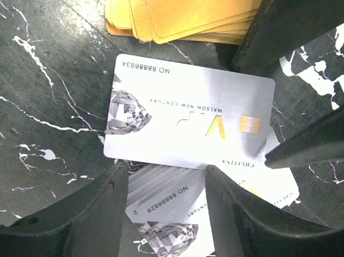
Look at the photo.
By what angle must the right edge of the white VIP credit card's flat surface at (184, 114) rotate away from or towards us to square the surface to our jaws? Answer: Turn it 6° towards us.
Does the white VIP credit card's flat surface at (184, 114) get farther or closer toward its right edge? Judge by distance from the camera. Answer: Farther.
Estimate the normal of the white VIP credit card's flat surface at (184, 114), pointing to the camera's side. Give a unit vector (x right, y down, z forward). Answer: [0.12, 0.04, -0.99]
